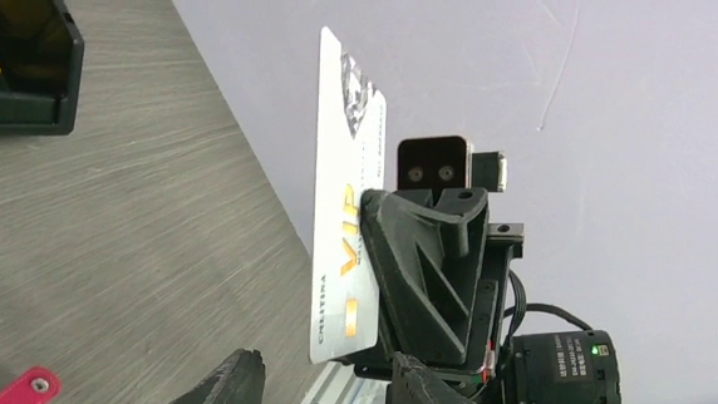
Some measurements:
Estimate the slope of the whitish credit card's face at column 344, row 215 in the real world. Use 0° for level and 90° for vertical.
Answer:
23 degrees
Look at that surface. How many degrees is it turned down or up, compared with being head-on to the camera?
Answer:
1 degree up
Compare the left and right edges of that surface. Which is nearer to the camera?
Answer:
left
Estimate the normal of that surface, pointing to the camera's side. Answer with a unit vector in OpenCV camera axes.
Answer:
(0.93, -0.01, -0.37)
